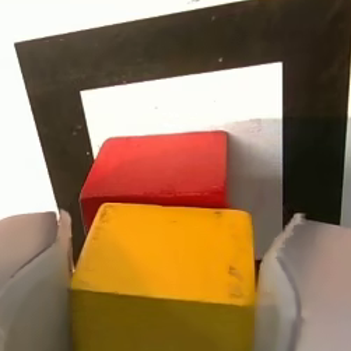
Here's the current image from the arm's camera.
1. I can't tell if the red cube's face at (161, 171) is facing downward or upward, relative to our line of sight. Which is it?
Up
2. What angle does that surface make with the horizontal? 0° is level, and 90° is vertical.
90°
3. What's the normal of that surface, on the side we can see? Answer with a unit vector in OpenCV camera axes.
x=-0.07, y=-0.89, z=-0.46
